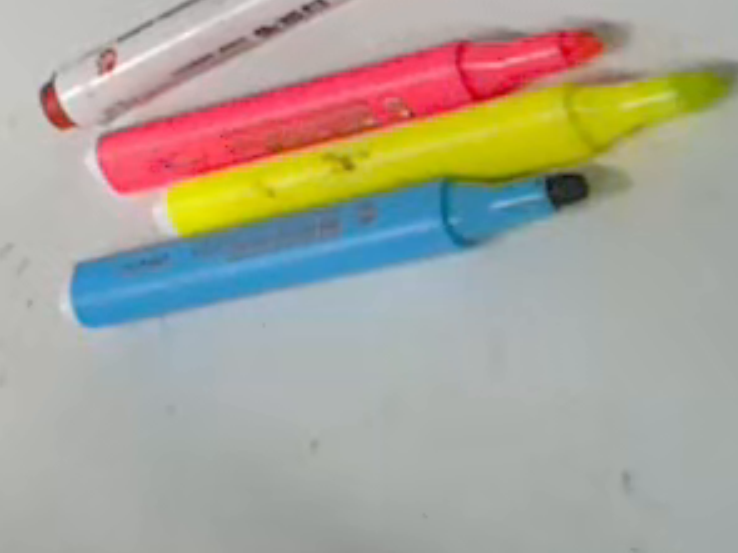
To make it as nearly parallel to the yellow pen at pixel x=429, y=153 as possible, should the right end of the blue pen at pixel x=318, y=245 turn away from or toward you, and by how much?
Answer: turn it 2° away from me
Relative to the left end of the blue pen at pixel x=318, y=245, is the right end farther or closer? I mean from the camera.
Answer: closer
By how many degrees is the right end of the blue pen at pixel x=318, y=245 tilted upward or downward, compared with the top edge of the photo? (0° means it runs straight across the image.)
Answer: 12° up
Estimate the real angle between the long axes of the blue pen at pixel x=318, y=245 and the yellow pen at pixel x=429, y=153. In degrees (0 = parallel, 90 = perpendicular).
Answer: 2°
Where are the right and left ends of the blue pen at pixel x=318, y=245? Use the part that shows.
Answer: x=591, y=187 and x=69, y=298
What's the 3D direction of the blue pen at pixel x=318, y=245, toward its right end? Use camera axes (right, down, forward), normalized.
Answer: [0.88, -0.20, -0.44]
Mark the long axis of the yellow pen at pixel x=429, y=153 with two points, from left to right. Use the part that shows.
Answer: x=162, y=211 and x=730, y=87
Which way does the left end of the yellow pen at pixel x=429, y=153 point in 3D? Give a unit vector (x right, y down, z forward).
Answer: [-0.89, 0.19, 0.41]
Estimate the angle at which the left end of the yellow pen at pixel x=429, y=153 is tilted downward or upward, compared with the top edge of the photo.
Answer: 12° down
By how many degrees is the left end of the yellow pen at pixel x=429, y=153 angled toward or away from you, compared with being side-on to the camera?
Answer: 22° away
